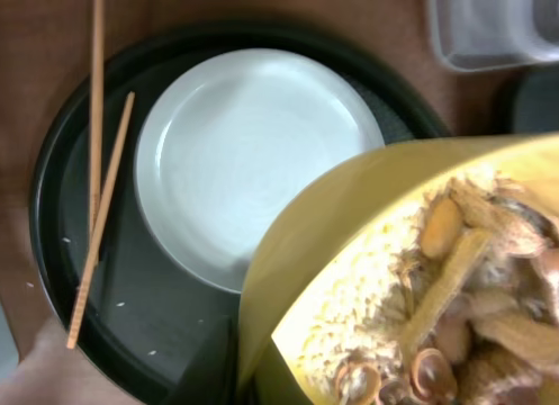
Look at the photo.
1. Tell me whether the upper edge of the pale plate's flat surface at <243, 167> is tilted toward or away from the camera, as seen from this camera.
Toward.
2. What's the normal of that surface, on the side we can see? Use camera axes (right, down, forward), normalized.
[-0.04, 0.29, -0.96]
